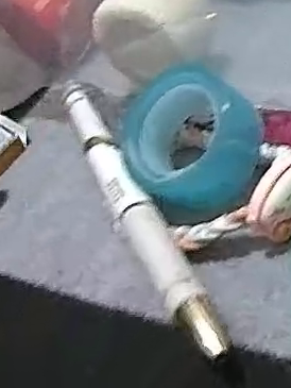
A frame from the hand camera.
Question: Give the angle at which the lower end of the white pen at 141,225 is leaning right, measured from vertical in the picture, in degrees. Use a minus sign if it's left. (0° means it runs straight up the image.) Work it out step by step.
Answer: Ends: lower 224,359; upper 69,86
Result: 30

